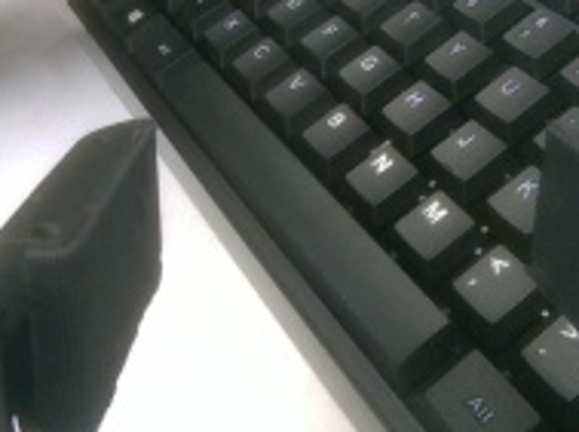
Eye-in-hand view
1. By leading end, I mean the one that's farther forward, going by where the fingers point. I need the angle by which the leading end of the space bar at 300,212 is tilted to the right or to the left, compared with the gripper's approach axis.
Left by 33 degrees.
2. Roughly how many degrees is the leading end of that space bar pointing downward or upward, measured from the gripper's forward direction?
Up by 23 degrees.
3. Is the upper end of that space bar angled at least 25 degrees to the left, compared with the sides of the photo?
Yes.
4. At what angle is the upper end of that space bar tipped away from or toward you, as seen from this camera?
Away by 37 degrees.
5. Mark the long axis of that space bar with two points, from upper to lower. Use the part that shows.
178,62 and 430,371
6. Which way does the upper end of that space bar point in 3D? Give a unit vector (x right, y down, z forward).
[-0.52, -0.65, 0.56]
